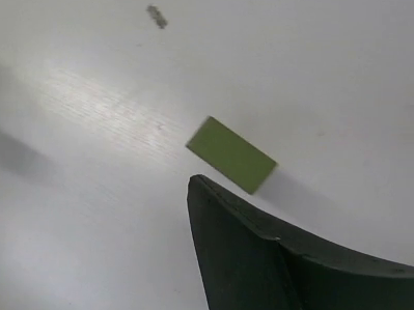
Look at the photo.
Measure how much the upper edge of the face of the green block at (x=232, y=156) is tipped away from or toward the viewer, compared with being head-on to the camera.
2 degrees away
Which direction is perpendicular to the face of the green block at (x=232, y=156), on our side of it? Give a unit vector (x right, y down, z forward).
[-0.04, -0.04, -1.00]
